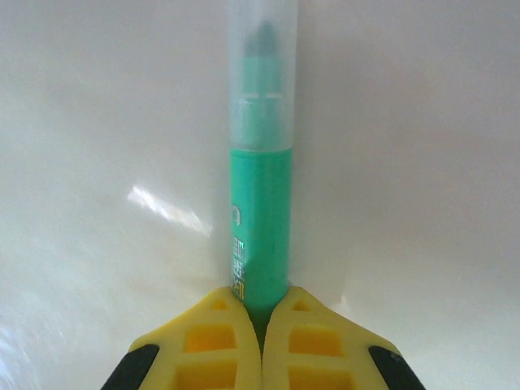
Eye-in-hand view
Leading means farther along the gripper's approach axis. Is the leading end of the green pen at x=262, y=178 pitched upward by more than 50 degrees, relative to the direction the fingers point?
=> yes
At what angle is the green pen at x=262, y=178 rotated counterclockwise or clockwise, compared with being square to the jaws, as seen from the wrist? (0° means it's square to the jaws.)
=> 0 degrees
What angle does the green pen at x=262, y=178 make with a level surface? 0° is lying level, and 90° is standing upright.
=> 8 degrees
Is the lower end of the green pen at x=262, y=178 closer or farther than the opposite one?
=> farther
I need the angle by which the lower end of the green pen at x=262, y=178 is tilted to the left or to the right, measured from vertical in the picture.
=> 0 degrees
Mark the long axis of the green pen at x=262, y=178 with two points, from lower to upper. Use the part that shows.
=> x=262, y=348 and x=262, y=0
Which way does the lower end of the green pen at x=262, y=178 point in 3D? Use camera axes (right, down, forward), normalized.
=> (0.00, 0.98, 0.19)
